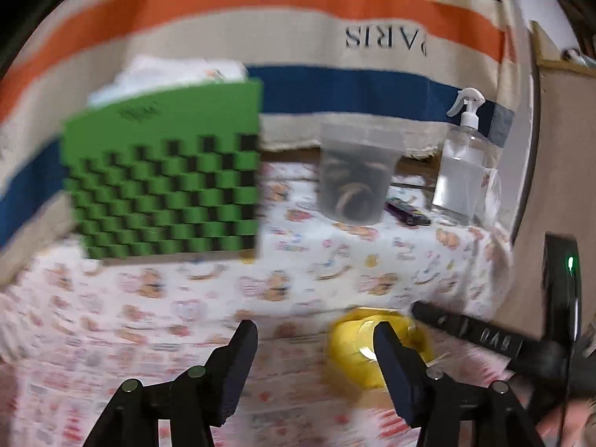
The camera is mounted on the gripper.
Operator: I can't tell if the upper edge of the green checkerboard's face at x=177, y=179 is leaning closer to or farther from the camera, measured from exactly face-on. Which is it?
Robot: closer
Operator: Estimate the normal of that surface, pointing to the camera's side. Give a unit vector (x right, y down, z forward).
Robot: [0.19, 0.42, -0.89]
